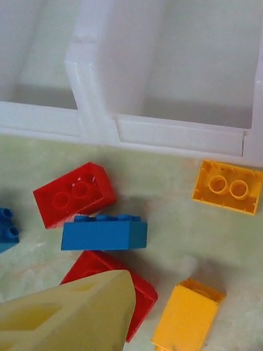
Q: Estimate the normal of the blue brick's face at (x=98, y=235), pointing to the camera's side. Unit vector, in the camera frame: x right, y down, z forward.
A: (-0.42, -0.16, -0.90)
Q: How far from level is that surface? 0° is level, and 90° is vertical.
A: 1°
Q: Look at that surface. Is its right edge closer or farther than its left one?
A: closer
